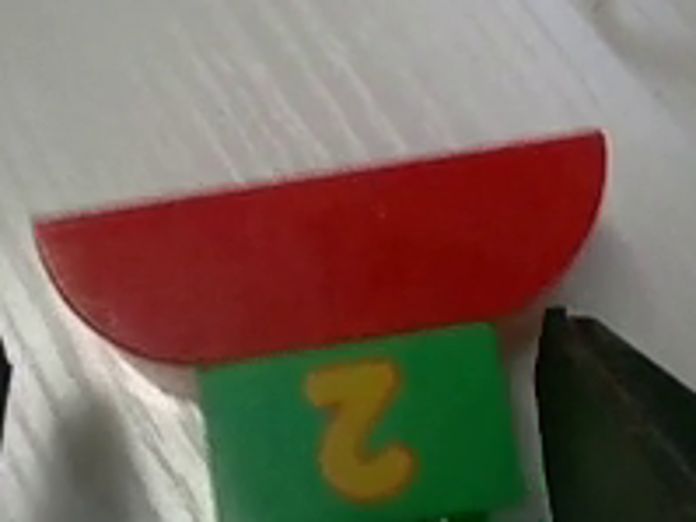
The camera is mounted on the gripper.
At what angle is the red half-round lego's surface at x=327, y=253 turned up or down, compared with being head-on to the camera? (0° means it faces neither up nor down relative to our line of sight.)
up by 14°
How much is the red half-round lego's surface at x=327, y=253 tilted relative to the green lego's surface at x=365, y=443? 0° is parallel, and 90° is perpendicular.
1°
